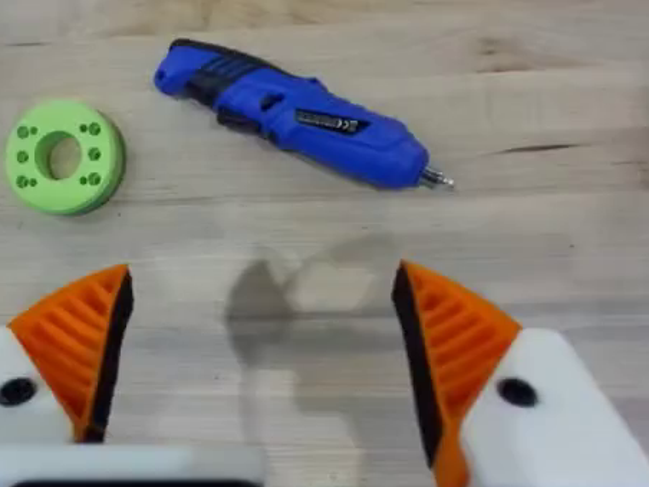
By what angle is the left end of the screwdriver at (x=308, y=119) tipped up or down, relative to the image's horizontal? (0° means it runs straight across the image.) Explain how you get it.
Ends: left (x=164, y=49); right (x=451, y=188)
Result: Up by 26 degrees.

